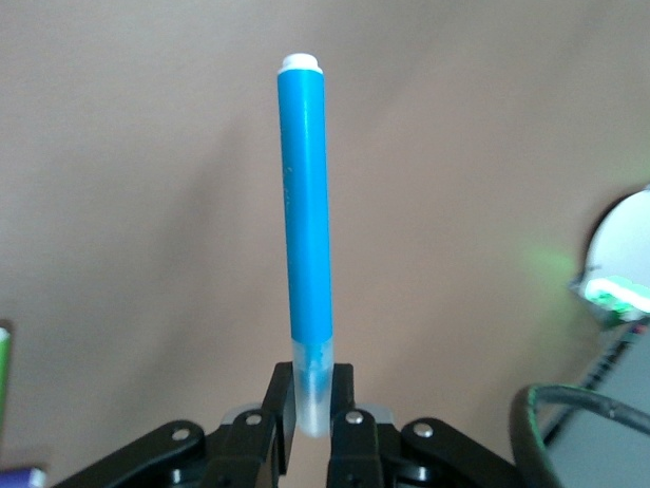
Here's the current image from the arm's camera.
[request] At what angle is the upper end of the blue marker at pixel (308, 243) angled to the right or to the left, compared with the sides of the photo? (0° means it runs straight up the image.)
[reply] 3 deg to the left
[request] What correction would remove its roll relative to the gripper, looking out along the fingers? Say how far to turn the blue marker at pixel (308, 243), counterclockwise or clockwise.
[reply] turn it 1 deg clockwise
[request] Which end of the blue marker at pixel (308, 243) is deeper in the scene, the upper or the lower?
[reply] the lower end
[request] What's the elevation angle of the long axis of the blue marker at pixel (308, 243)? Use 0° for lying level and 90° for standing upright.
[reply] 13 deg
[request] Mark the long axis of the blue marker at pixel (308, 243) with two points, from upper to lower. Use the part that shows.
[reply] (300, 53) and (317, 436)
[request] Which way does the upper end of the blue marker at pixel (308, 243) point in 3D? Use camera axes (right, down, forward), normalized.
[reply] (-0.04, -0.98, -0.18)
